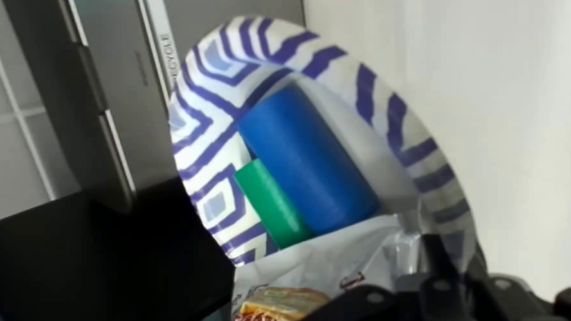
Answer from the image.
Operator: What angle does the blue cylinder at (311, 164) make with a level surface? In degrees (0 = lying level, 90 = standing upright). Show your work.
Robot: Ends: upper (263, 99); lower (356, 227)
Axis, lower to upper (right, down, forward): (-0.59, -0.80, 0.10)
Up: (-0.73, 0.33, -0.60)
Result: 6°.
